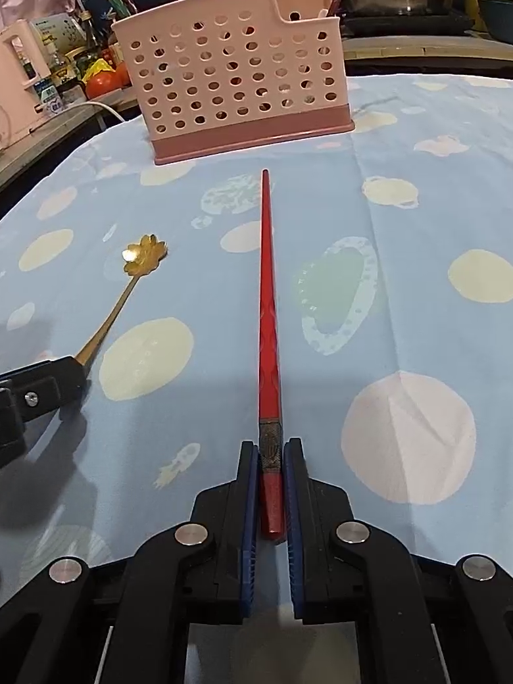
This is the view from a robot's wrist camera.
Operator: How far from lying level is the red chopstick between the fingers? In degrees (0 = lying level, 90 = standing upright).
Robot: 2°
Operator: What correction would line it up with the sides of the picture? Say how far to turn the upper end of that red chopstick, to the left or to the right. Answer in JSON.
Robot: {"turn": "right", "degrees": 1}
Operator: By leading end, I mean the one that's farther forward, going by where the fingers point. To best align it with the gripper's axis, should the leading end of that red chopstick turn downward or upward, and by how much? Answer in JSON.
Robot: {"turn": "down", "degrees": 33}
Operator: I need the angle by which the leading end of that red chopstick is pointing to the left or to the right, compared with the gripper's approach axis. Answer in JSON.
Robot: {"direction": "left", "degrees": 2}
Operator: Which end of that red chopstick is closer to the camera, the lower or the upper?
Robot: lower
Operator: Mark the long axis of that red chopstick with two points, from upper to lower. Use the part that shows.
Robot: (264, 169) and (273, 540)
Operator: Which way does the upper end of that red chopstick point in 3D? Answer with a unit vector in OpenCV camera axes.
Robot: x=0.00, y=-0.72, z=0.69
